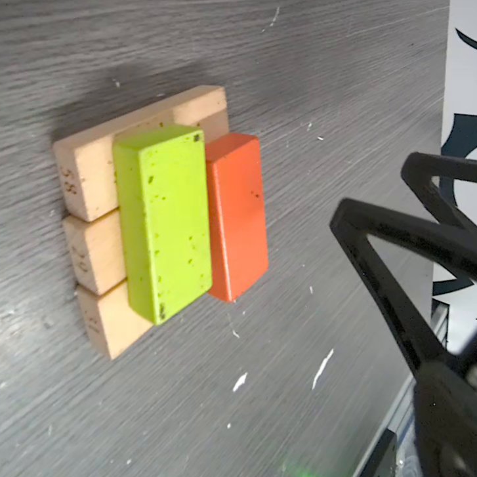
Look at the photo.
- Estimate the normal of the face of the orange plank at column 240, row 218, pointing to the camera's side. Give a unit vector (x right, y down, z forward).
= (0.80, 0.22, -0.56)
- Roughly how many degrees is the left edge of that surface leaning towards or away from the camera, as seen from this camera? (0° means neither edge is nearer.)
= Towards the camera by 55 degrees
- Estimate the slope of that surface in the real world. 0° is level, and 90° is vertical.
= 2 degrees
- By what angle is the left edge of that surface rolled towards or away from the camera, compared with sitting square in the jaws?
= Towards the camera by 47 degrees
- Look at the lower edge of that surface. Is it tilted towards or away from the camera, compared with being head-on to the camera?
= Away from the camera
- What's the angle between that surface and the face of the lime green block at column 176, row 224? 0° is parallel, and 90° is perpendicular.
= 4 degrees
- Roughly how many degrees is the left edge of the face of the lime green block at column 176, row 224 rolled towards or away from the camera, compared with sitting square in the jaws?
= Towards the camera by 43 degrees
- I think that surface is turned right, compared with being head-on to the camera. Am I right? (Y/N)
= Y
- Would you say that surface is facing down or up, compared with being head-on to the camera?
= Down
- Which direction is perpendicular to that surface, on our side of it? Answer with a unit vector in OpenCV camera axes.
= (0.76, 0.24, -0.60)
